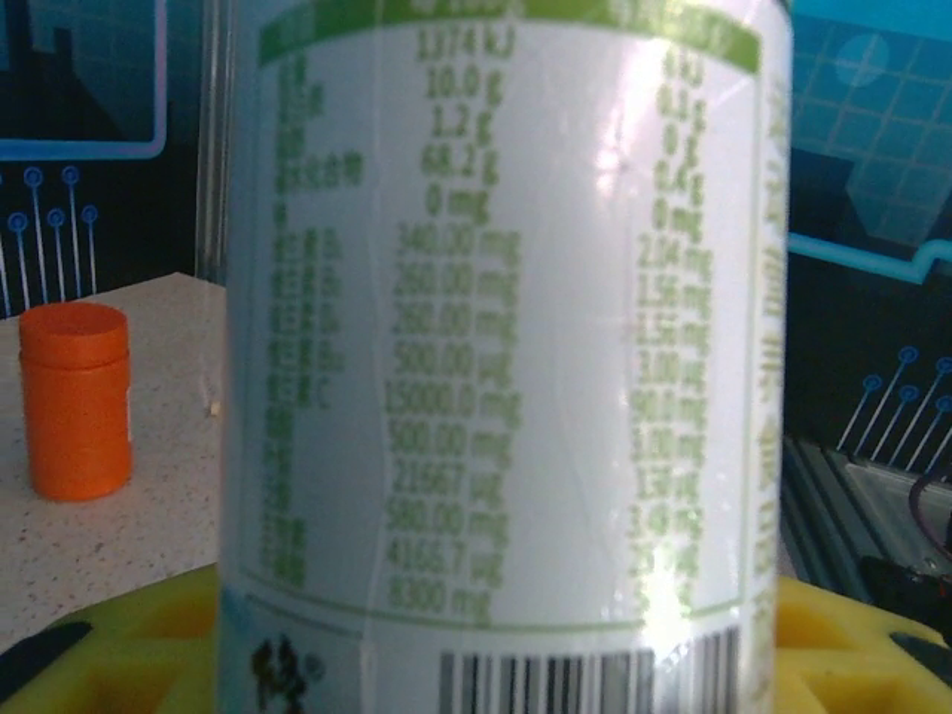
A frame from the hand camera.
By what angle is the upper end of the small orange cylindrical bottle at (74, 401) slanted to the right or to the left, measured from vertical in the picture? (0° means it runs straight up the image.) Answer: 4 degrees left
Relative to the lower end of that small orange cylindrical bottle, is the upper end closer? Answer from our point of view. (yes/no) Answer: Yes
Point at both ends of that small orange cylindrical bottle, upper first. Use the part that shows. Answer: (68, 302) and (81, 500)
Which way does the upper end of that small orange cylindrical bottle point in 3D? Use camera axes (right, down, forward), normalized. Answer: (0.19, -0.91, -0.36)
